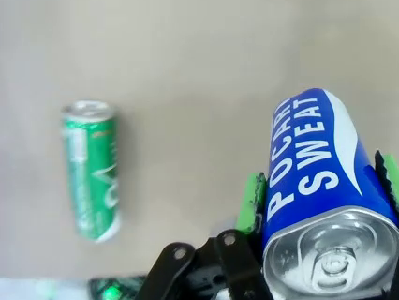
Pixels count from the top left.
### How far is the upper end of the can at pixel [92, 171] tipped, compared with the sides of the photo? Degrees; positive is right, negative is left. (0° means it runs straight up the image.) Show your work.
Ends: upper [86, 100]; lower [104, 241]
Result: -7

